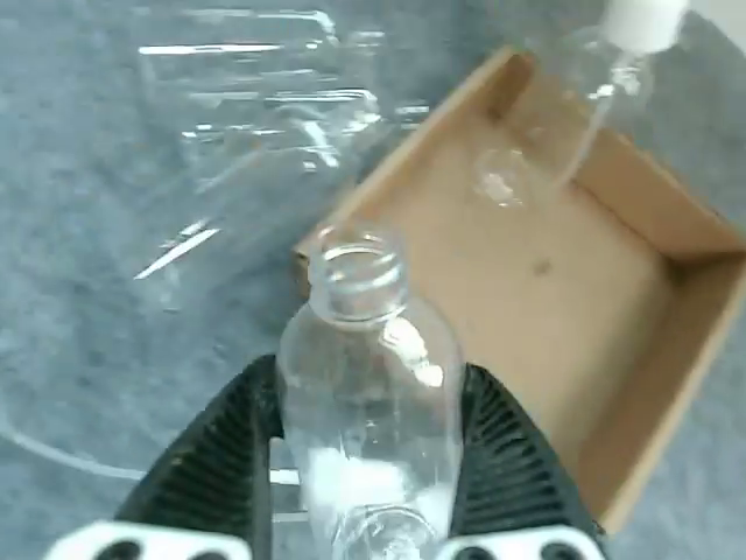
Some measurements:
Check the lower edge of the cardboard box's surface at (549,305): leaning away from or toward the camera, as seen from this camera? Toward the camera
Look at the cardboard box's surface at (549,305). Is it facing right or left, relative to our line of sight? Right
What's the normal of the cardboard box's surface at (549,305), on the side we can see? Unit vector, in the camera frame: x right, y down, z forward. (0.18, -0.31, -0.94)
